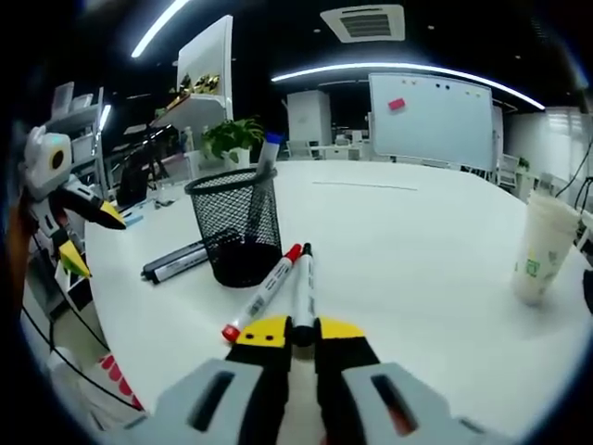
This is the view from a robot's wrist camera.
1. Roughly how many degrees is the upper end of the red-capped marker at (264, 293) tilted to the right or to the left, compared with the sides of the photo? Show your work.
Ends: upper (300, 245); lower (228, 341)
Result: Right by 37°.
